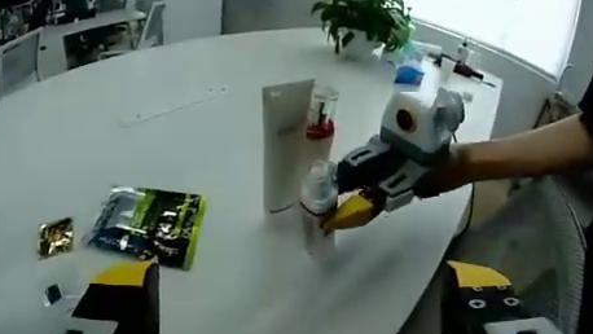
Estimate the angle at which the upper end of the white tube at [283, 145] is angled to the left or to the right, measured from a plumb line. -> Left by 2°.
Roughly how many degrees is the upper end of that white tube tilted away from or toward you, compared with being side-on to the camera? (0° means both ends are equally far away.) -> Toward by 36°.
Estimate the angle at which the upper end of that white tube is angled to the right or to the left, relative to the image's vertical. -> Right by 3°.
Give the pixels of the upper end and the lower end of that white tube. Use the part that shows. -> [287, 77] and [279, 213]
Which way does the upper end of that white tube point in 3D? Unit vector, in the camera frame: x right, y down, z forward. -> [0.08, -0.79, -0.61]
